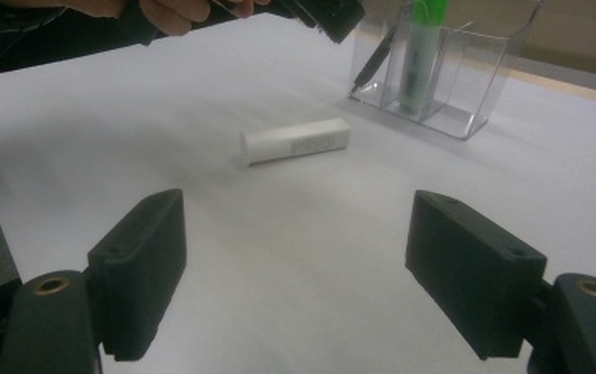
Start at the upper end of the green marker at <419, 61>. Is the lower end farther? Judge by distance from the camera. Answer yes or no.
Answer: yes
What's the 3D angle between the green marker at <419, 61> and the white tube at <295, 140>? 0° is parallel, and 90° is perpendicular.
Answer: 86°
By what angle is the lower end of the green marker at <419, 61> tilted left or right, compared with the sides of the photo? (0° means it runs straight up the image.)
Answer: left by 13°
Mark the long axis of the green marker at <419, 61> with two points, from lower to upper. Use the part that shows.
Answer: <406, 114> and <433, 0>
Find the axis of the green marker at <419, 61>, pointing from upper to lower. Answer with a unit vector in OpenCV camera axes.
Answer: (-0.01, 0.77, 0.64)
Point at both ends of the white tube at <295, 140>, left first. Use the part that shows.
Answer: <242, 149> and <349, 131>
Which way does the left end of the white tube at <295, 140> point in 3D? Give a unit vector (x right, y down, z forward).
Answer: (-0.91, 0.19, -0.37)
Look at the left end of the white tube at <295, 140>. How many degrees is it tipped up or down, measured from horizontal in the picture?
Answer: down by 10°
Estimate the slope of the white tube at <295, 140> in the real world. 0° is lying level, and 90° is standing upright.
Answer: 2°
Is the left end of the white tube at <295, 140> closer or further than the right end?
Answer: closer
